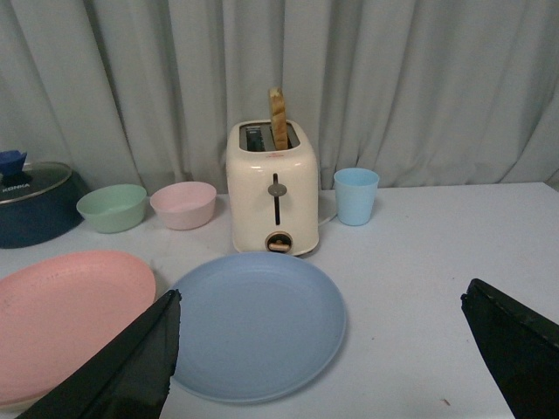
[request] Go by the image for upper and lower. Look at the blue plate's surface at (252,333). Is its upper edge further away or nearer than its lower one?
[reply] Further away.
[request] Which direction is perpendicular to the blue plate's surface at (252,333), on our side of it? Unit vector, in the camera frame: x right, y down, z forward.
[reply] [-0.03, -0.86, -0.50]
